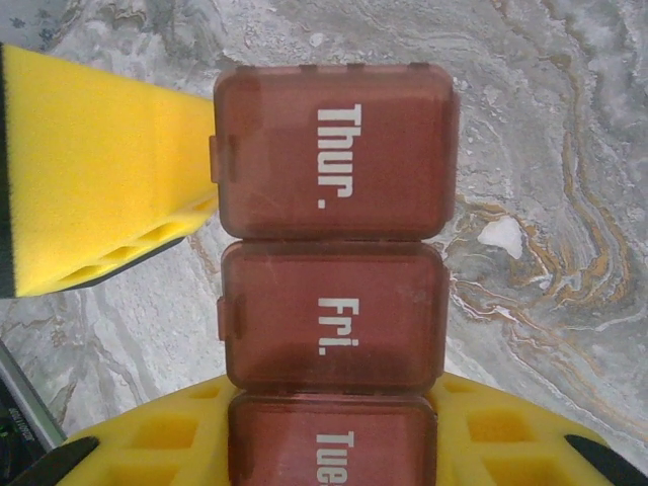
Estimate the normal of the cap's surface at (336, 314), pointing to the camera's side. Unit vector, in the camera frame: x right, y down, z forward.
x=-0.08, y=0.13, z=-0.99

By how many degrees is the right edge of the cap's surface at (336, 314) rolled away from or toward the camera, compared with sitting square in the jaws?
4° toward the camera.

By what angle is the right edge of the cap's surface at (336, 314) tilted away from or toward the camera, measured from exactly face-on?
3° toward the camera.

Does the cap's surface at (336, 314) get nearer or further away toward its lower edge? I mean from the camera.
Further away.

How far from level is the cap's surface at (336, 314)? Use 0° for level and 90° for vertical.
29°.

